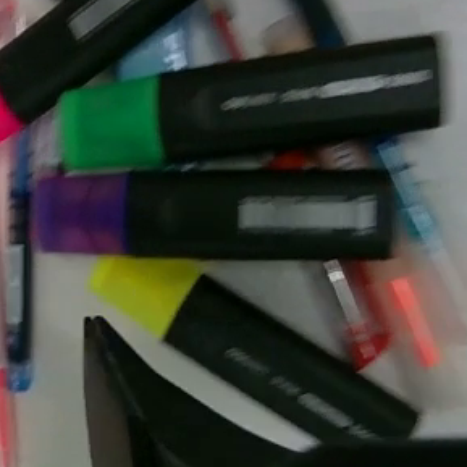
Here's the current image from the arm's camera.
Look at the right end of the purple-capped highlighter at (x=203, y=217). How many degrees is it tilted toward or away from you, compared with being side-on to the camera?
14° toward

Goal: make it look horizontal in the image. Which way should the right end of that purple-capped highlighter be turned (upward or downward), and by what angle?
turn it 1° up

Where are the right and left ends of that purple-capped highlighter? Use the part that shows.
(x=394, y=219) and (x=34, y=214)

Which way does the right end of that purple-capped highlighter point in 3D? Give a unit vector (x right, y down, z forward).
(0.98, 0.03, -0.19)

